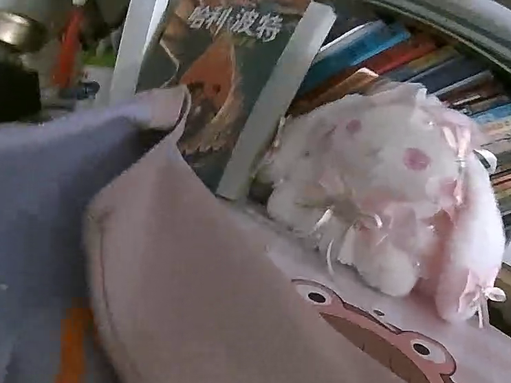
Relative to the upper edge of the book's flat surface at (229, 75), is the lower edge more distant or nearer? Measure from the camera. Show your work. Normal (right, down, forward): x=-0.55, y=-0.18, z=-0.82
Result: Nearer
